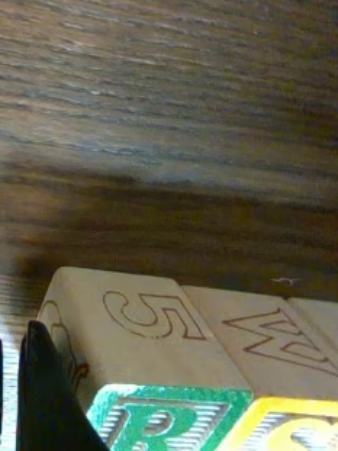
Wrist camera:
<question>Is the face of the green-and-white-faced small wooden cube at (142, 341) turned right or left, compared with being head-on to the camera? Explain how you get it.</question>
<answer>Normal (right, down, forward): (0.36, -0.83, -0.42)
Result: Right.</answer>
